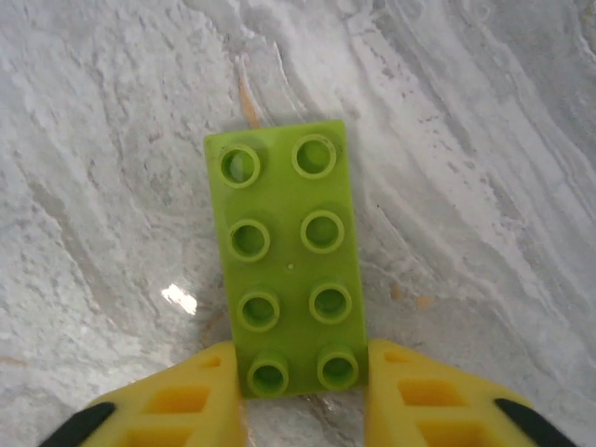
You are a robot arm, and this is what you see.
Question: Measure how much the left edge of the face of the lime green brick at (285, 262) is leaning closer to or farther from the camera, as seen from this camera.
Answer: Farther from the camera by 3°

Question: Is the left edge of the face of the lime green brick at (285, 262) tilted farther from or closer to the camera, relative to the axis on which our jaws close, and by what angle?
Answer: 0°

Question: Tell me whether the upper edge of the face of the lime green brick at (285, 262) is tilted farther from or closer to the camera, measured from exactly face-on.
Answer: Closer to the camera

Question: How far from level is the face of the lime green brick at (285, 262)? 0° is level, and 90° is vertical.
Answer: 1°

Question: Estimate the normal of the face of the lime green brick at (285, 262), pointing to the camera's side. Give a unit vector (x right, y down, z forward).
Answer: [-0.01, 0.11, -0.99]

